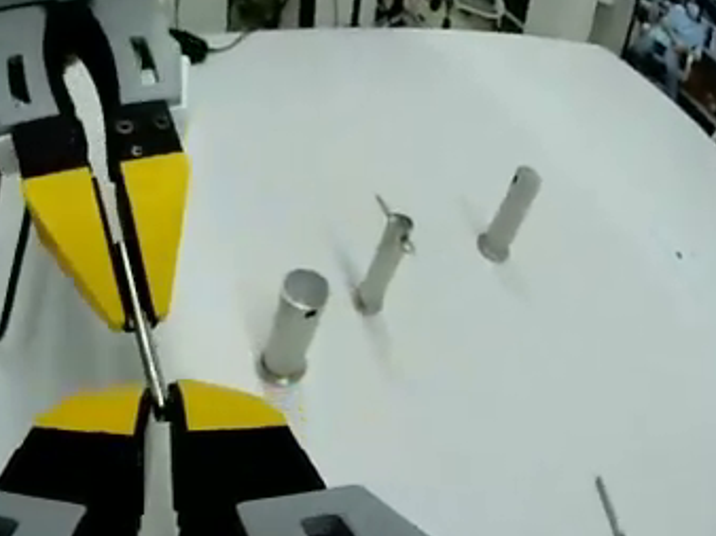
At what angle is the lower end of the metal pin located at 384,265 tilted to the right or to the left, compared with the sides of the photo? to the left by 25 deg
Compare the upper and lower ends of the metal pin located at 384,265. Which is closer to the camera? the upper end
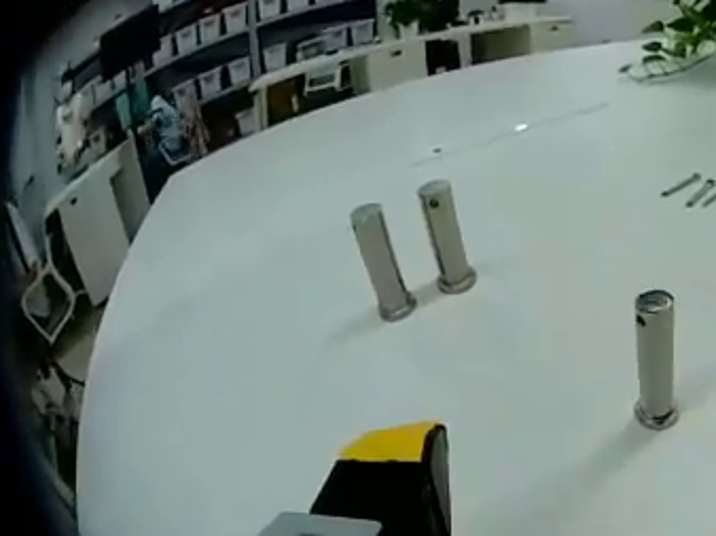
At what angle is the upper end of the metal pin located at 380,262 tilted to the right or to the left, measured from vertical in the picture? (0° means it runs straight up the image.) to the left by 18 deg
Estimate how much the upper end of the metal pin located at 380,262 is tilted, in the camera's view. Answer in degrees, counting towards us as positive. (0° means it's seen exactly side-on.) 27
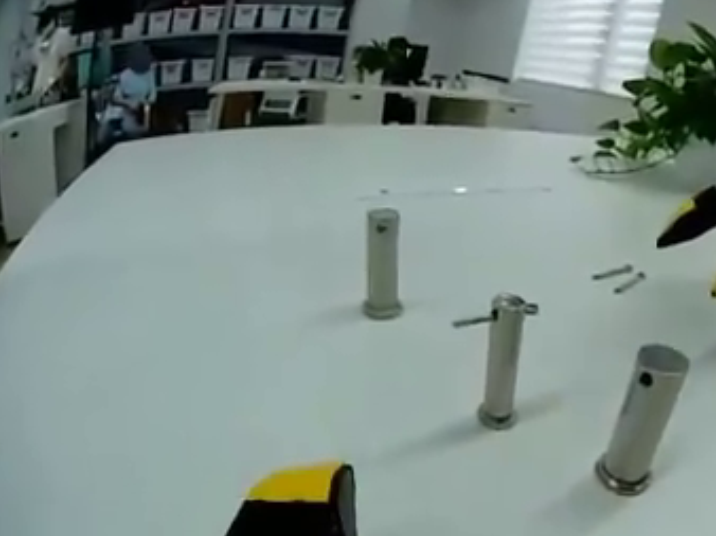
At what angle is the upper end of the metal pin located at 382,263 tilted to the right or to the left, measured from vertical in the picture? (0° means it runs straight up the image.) to the right by 1 deg
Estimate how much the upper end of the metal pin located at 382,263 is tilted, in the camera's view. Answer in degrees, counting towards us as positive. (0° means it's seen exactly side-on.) 24
